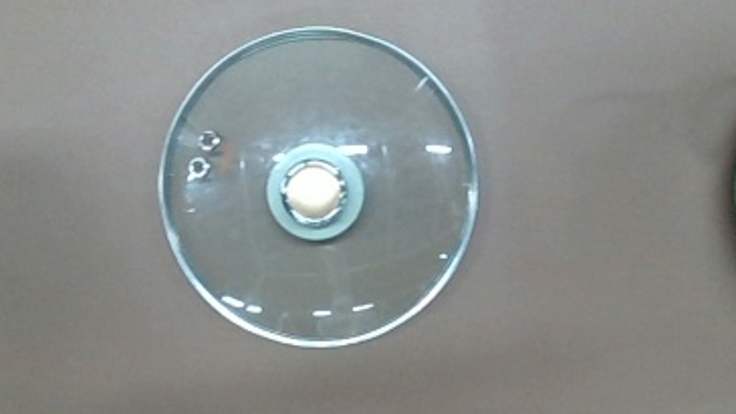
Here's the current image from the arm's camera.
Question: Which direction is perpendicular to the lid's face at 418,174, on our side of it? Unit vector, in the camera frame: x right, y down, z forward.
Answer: [0.04, 0.02, -1.00]

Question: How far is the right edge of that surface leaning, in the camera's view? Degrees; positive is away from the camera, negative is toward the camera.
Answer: 6

